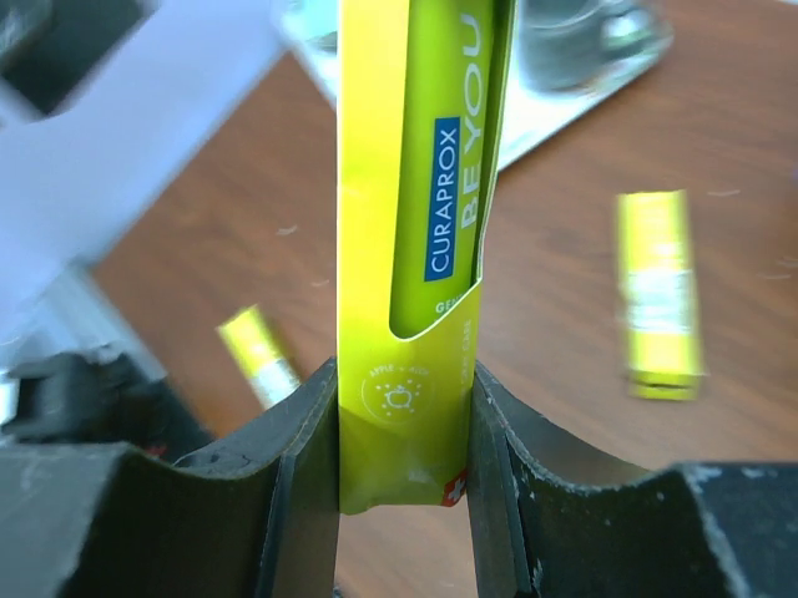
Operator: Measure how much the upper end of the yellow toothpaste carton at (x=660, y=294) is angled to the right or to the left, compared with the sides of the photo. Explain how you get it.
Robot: Ends: upper (x=651, y=191); lower (x=667, y=399)
Result: Left by 4 degrees.
